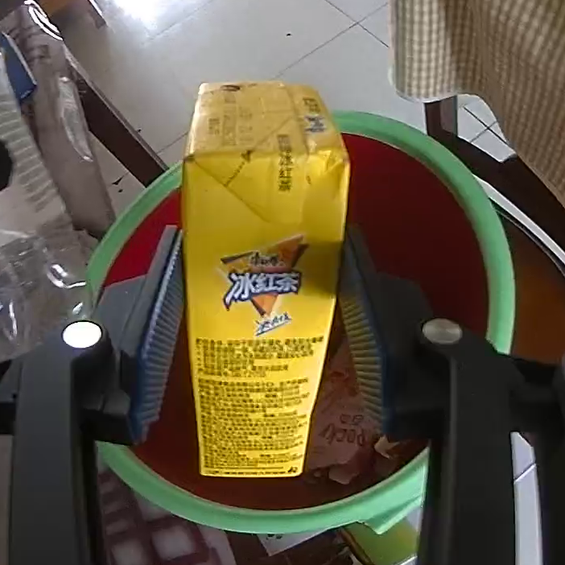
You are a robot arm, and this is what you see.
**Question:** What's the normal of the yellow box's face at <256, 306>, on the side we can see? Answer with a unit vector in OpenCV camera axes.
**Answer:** [0.06, 0.60, -0.80]

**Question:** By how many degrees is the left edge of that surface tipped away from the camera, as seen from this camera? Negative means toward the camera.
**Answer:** -1

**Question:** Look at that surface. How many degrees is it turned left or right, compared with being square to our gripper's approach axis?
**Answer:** right by 1°

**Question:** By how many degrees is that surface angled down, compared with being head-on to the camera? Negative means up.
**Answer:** 39

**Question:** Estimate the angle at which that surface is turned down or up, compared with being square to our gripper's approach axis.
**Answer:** down by 2°

